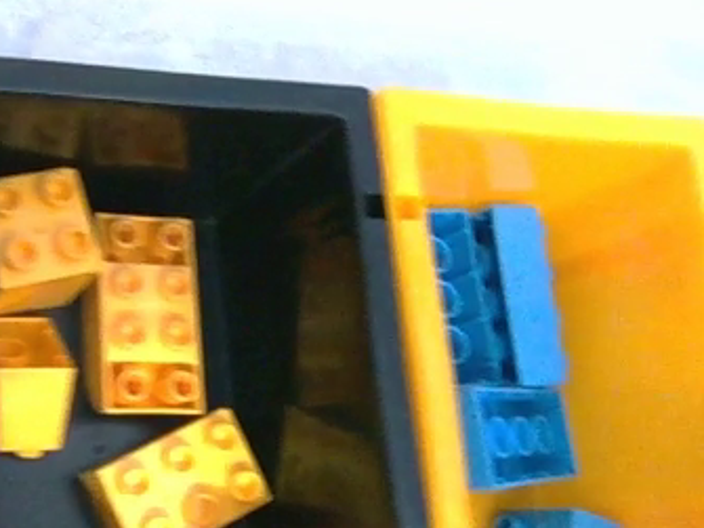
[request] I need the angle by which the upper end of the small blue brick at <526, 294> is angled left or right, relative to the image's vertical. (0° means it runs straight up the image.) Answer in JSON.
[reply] {"direction": "left", "degrees": 11}
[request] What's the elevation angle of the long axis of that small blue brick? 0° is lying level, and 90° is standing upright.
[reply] 1°
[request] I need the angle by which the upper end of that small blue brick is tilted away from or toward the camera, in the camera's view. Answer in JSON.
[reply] {"direction": "away", "degrees": 11}
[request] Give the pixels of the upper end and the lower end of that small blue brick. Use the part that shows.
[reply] <508, 202> and <544, 386>
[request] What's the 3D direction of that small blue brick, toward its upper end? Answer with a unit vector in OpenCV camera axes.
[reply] (-0.16, -0.95, 0.25)
